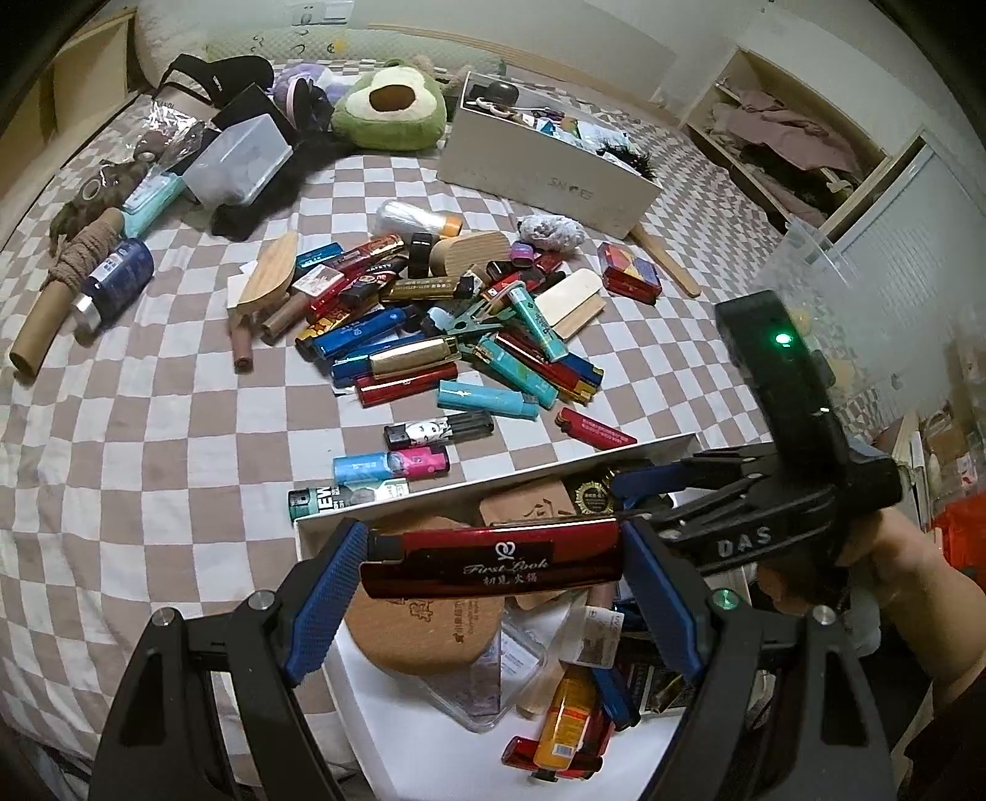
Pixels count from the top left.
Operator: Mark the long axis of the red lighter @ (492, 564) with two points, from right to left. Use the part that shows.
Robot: (624, 546) and (359, 569)
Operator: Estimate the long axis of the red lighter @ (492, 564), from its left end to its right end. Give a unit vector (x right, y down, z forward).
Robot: (1.00, -0.09, 0.02)
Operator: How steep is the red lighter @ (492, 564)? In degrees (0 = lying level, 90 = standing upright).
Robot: 20°
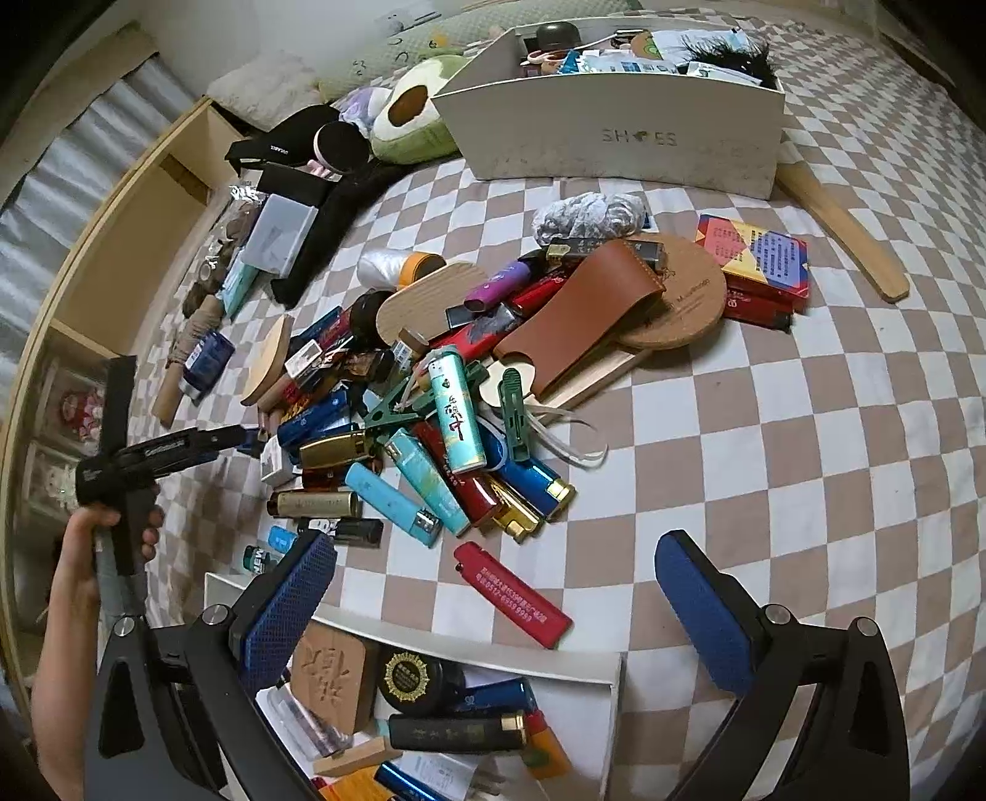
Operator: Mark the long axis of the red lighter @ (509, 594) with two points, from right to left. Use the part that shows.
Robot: (563, 638) and (456, 548)
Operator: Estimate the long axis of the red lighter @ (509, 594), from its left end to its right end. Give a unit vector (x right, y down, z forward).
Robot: (0.71, 0.45, -0.54)
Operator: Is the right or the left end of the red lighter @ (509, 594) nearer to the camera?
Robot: right
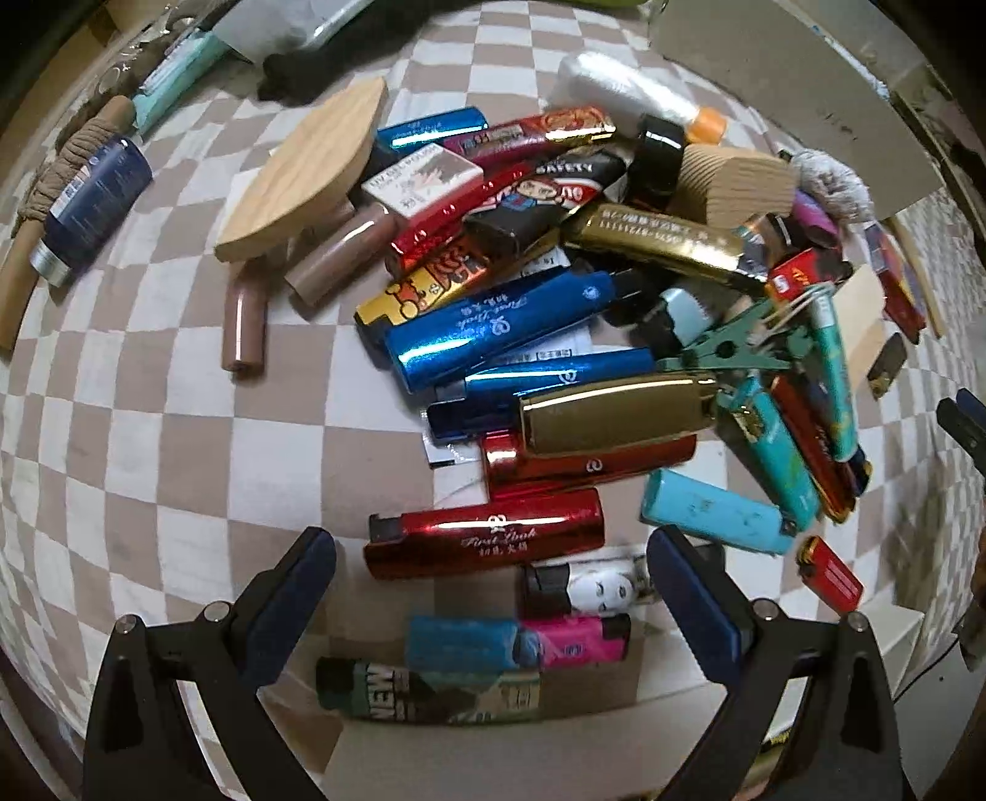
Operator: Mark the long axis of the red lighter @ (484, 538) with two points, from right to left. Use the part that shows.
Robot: (602, 514) and (364, 555)
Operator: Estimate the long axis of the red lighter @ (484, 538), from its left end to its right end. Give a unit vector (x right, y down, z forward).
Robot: (0.98, -0.14, 0.14)
